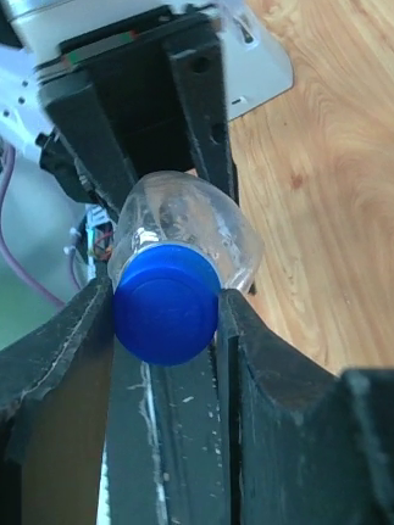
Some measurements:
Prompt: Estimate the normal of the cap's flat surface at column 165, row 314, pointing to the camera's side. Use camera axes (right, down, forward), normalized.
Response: [-0.02, 0.25, -0.97]

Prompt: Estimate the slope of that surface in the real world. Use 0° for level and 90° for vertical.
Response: 53°.

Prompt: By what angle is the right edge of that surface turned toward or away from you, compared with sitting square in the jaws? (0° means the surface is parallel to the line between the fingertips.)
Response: Toward me by 1°.

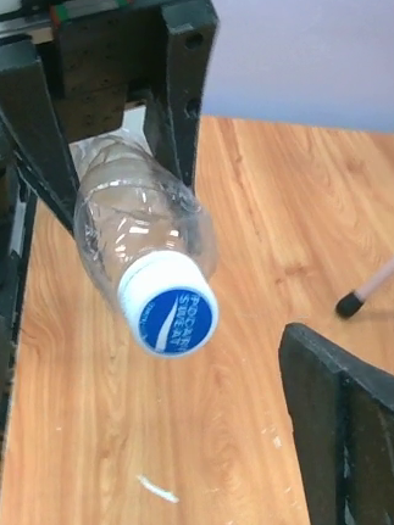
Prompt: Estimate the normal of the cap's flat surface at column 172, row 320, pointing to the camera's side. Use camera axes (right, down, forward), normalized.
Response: [0.30, 0.37, -0.88]

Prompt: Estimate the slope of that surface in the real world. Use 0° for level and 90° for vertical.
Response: 67°.

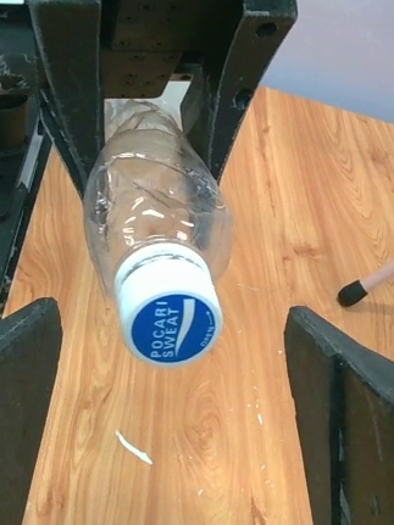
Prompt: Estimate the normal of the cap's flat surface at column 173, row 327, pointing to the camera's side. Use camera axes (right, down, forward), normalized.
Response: [0.20, 0.51, -0.84]

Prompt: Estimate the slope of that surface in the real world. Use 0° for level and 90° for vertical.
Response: 69°.

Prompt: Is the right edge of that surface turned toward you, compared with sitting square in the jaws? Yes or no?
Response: No.

